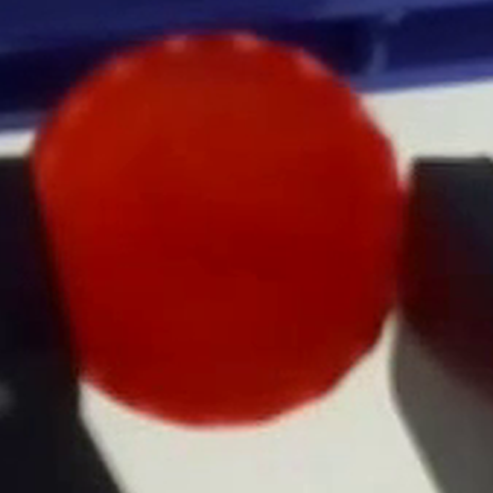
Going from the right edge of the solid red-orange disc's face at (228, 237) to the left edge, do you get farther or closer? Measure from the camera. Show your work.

Normal (right, down, forward): [0.23, -0.03, -0.97]
Result: Closer.

